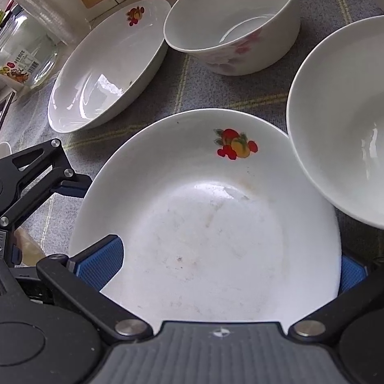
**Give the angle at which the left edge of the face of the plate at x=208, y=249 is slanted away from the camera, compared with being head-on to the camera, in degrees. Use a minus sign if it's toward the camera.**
30

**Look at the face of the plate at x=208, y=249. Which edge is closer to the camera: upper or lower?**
The lower edge.

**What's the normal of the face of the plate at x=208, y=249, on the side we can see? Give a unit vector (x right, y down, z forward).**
(-0.53, -0.29, -0.79)

